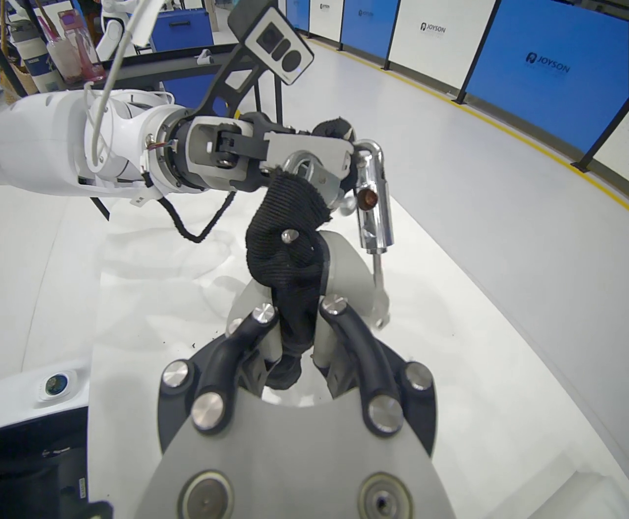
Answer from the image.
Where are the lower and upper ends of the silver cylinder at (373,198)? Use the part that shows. (378,253) and (367,138)
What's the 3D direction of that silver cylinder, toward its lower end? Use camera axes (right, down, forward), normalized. [0.14, 0.95, 0.26]
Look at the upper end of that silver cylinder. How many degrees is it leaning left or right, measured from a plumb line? left by 26°
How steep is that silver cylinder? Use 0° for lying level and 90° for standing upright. 50°
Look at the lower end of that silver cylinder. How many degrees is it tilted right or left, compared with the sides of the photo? right by 5°
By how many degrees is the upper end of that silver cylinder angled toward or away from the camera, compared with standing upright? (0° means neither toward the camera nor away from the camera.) away from the camera by 34°
